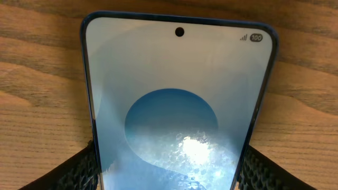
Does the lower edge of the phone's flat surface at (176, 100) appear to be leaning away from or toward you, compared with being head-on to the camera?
away from me
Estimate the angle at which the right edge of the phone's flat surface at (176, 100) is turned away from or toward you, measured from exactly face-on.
away from me by 2°
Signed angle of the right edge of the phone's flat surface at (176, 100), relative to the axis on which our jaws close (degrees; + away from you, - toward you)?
0
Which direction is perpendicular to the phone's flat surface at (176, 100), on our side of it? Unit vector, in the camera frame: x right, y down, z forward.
(-0.01, 0.38, -0.93)
